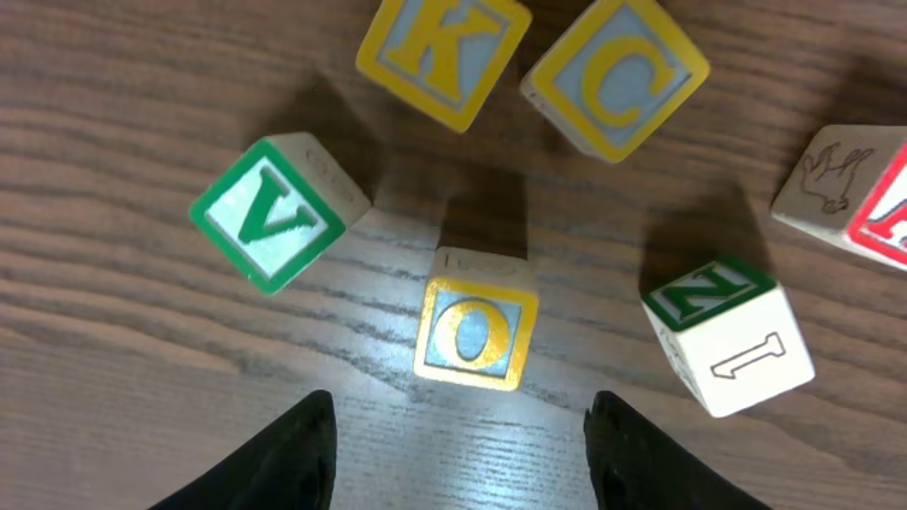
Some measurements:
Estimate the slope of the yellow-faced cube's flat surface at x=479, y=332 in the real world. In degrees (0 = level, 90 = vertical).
1°
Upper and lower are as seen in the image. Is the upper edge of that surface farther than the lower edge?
no
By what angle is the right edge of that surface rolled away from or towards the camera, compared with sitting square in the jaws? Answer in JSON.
{"direction": "towards", "degrees": 1}
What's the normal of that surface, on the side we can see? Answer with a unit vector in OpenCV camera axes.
x=-0.03, y=0.27, z=-0.96
